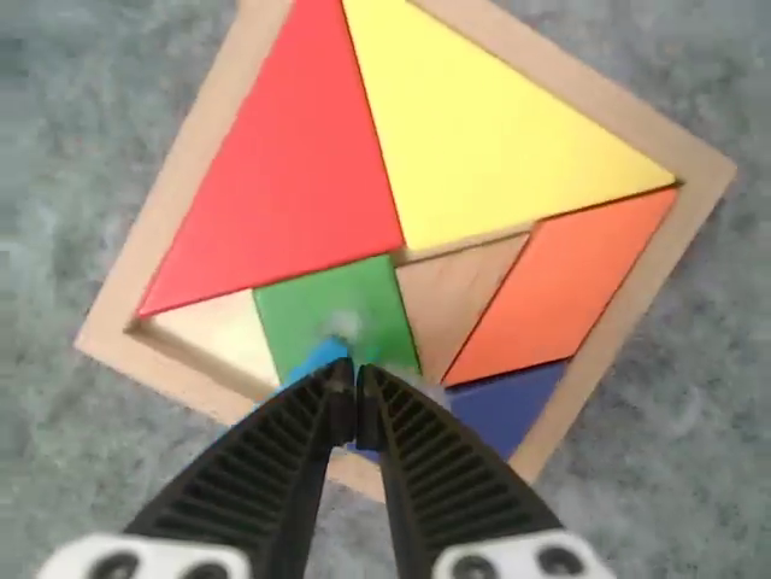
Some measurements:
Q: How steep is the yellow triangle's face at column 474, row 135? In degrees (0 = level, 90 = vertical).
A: 1°.
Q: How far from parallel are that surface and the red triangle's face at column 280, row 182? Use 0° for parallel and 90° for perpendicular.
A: 0°.
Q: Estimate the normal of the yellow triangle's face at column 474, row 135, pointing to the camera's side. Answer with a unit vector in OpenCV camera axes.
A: [0.02, 0.17, -0.98]
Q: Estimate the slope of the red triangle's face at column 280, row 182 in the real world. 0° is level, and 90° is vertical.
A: 1°.
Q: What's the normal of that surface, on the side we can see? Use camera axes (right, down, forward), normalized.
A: [0.01, 0.17, -0.98]
